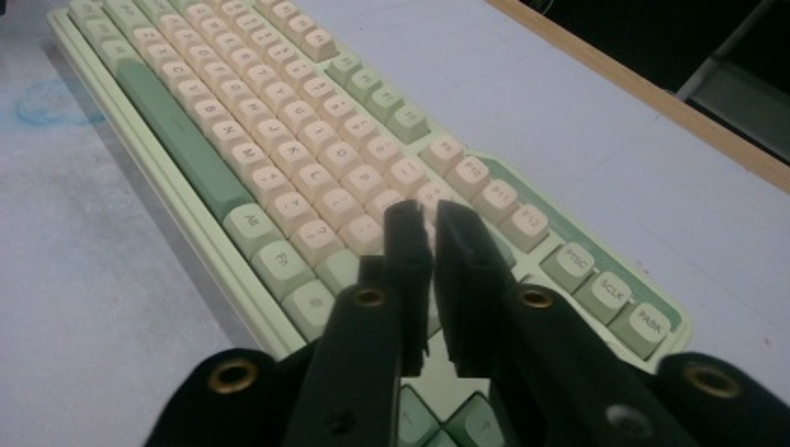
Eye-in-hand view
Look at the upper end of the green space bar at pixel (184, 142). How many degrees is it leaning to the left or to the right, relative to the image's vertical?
37 degrees to the left

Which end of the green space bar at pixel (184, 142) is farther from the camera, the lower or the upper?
the upper end

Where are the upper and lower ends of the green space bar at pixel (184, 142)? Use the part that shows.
(123, 61) and (236, 211)

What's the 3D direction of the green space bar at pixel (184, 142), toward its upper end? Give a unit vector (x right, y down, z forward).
x=-0.65, y=-0.67, z=0.36

